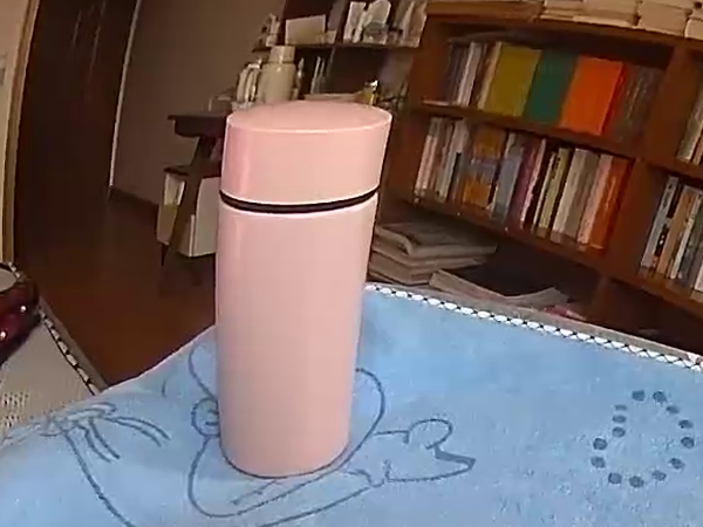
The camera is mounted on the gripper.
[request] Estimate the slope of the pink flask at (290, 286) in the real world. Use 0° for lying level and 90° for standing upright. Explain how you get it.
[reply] Ends: lower (287, 475); upper (311, 101)
Axis, upper to lower (right, down, forward): (-0.06, 0.91, 0.40)
Up: (0.06, -0.95, -0.32)
Result: 85 degrees
